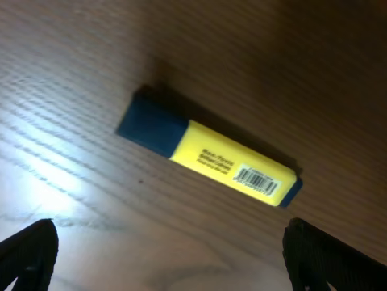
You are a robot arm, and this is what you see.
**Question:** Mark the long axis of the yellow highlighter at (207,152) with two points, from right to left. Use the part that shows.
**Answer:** (296,196) and (126,112)

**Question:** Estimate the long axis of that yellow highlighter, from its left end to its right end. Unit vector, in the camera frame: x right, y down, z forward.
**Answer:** (0.85, 0.42, 0.33)

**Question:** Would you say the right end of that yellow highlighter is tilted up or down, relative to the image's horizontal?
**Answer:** down

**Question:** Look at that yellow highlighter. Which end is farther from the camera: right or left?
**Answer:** right

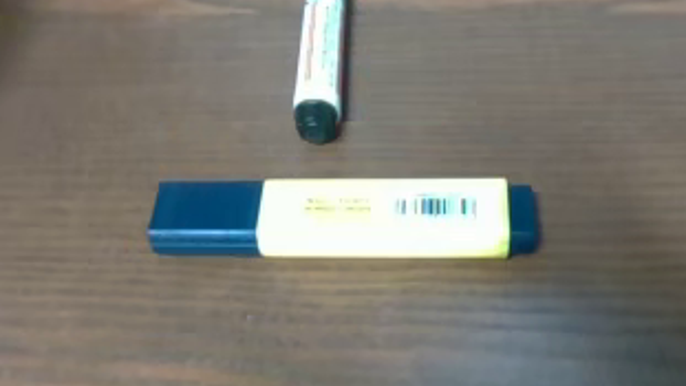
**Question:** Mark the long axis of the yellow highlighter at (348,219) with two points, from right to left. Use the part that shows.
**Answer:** (537,218) and (148,220)

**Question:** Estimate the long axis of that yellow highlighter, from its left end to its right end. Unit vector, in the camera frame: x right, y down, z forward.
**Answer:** (0.99, -0.01, -0.15)

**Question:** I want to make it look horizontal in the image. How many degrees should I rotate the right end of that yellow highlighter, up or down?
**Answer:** 0 deg

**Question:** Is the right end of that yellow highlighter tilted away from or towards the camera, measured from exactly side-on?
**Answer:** towards

